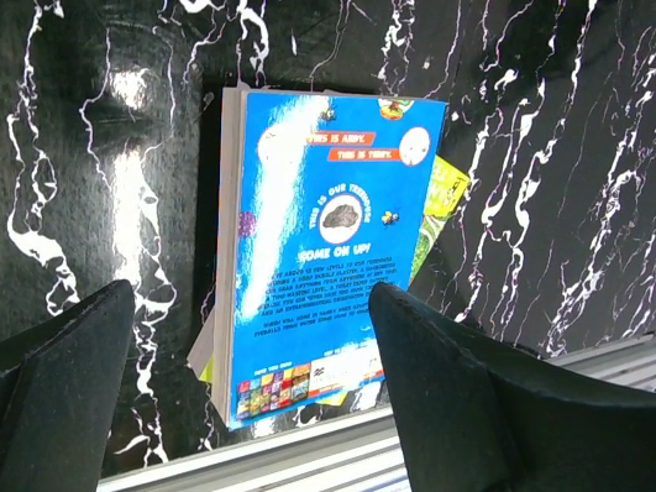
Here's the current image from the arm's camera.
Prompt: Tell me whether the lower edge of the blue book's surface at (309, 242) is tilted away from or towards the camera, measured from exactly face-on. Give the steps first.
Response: Normal (right, down, forward): [0.55, 0.36, -0.75]
Result: Away.

